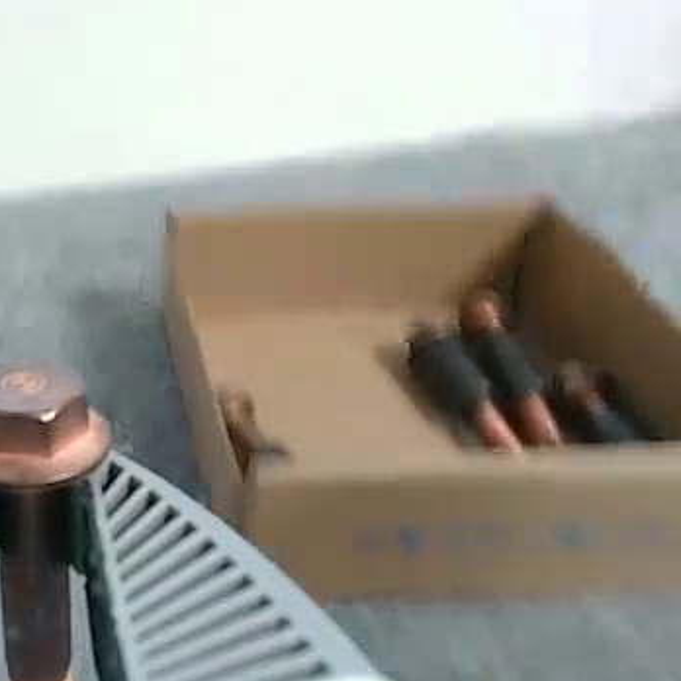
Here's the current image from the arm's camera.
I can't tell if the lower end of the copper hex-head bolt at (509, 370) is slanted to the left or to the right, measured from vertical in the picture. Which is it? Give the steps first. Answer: Ends: lower (553, 447); upper (467, 296)
Result: to the right
